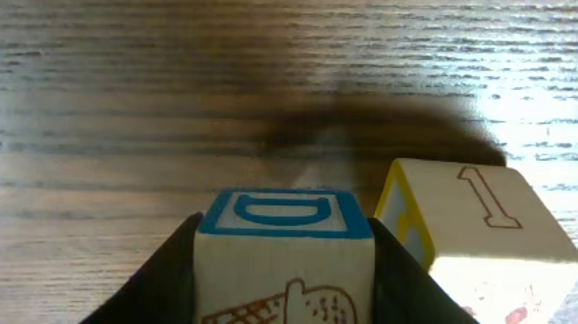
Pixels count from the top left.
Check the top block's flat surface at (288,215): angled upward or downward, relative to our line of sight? Upward.
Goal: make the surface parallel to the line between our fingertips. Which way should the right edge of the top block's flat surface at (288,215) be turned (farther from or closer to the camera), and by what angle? Turn it 2 degrees closer to the camera.
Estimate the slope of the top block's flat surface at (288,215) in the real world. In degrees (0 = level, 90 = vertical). 69 degrees.
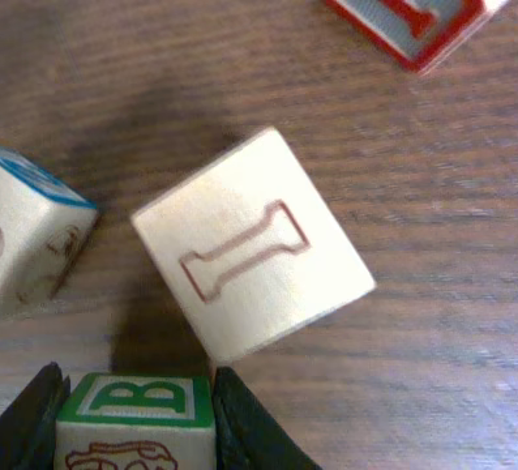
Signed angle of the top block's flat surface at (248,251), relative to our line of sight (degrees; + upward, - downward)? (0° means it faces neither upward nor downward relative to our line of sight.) -6
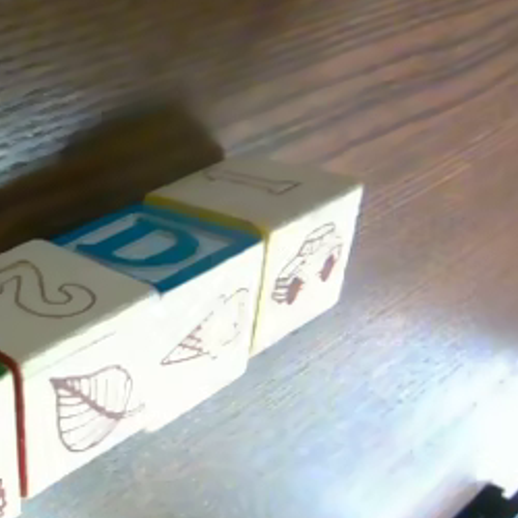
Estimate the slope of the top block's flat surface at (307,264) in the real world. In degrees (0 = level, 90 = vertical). 1 degree.
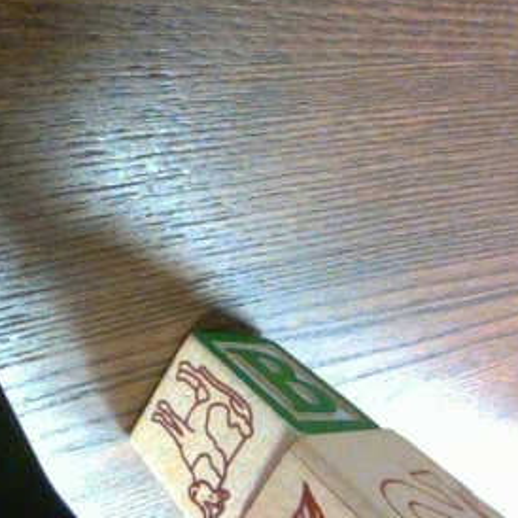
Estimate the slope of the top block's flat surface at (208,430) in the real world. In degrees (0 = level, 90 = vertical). 86 degrees.
